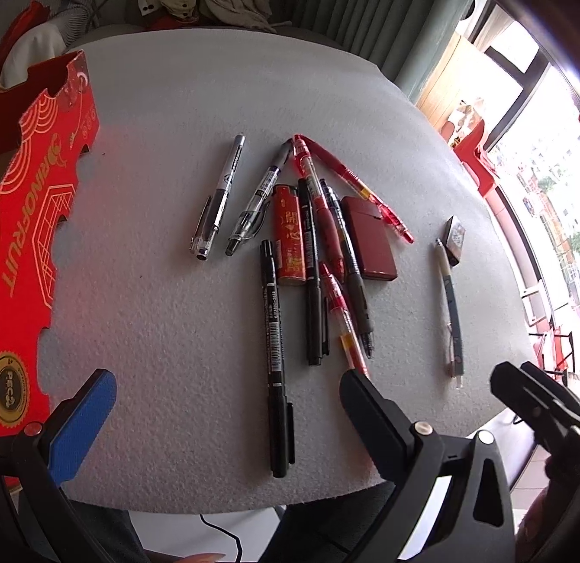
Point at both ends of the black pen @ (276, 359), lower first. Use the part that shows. (281, 477) and (263, 240)
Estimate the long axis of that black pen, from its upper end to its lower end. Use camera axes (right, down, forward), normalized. [0.13, 0.92, -0.37]
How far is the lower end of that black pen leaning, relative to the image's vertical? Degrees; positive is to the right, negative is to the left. 4
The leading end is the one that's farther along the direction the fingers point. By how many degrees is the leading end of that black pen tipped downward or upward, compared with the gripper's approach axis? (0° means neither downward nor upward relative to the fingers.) 55° up.
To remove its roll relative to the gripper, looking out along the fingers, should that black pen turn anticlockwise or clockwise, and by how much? Turn it 3° clockwise.
